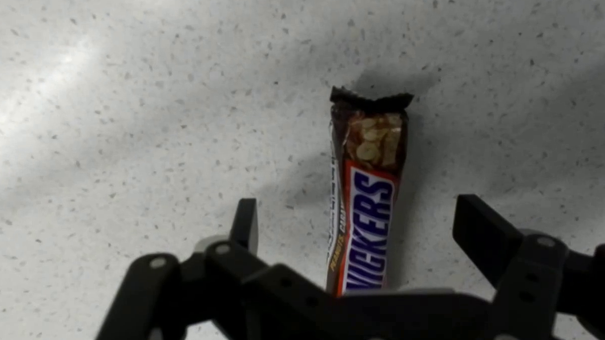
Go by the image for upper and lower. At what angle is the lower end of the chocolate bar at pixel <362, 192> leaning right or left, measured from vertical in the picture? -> Left by 6°.
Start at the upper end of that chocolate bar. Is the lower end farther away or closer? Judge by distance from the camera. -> Farther away.
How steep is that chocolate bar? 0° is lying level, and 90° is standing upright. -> 0°.
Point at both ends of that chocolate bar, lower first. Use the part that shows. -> <351, 298> and <372, 89>
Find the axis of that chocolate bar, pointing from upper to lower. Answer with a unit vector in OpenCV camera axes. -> [-0.03, 0.93, 0.35]
